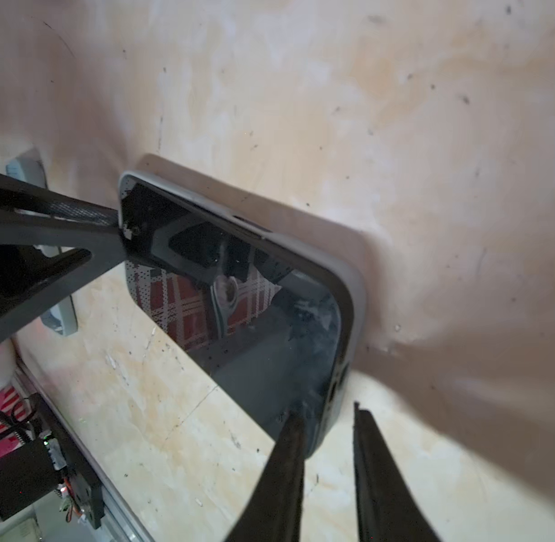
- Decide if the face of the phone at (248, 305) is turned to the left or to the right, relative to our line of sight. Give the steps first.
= Normal (right, down, forward): (-0.68, 0.21, -0.70)
Result: Left
